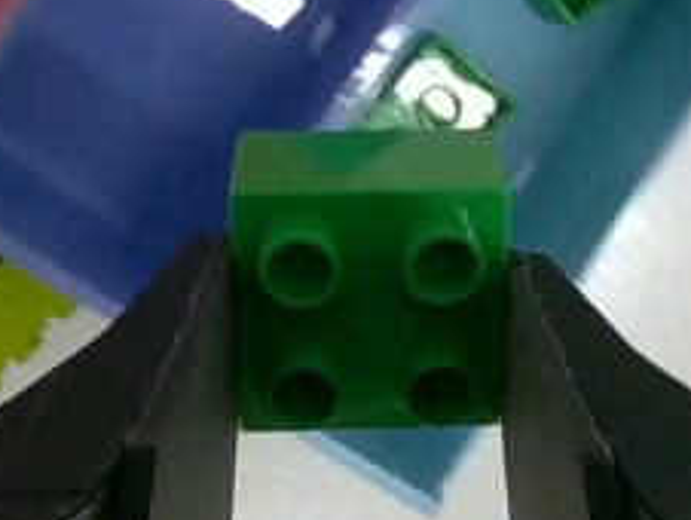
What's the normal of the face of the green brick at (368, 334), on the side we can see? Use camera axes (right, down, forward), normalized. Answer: [0.00, 0.39, -0.92]
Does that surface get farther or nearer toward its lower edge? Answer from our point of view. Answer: Farther
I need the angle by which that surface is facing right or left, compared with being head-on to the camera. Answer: Right by 1°
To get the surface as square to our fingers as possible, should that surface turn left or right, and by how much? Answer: Turn it left by 2°
